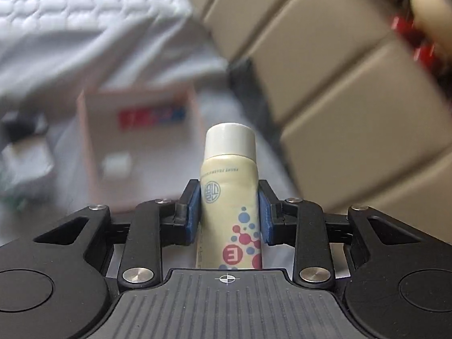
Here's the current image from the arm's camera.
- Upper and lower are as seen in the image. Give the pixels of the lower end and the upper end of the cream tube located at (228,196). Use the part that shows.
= (228,269) and (229,123)
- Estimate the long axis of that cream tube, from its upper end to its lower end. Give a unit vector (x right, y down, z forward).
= [-0.01, 0.90, -0.44]
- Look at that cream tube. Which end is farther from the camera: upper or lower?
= Upper
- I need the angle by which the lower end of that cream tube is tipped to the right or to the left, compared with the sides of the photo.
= 0 degrees
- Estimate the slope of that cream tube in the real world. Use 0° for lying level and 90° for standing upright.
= 1 degree
